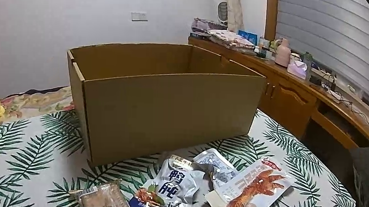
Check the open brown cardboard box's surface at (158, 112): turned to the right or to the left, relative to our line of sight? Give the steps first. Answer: Normal (right, down, forward): [0.52, 0.46, -0.72]
Result: to the right
